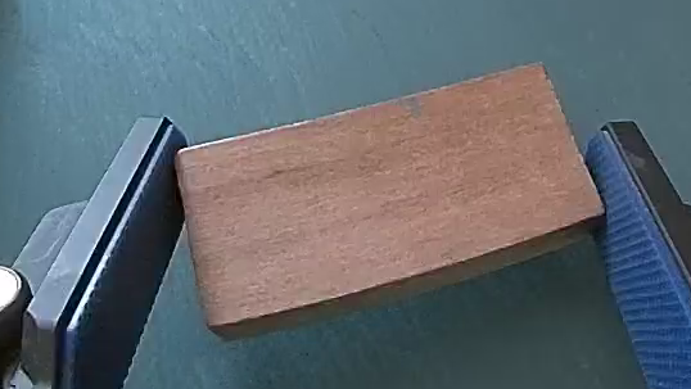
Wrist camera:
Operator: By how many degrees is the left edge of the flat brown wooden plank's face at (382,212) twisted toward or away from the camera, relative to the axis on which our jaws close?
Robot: 1° away
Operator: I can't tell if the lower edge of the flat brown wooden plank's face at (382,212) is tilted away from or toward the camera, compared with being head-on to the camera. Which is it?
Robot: Toward
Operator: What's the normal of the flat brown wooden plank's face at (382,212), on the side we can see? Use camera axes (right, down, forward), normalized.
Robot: [-0.05, -0.37, -0.93]
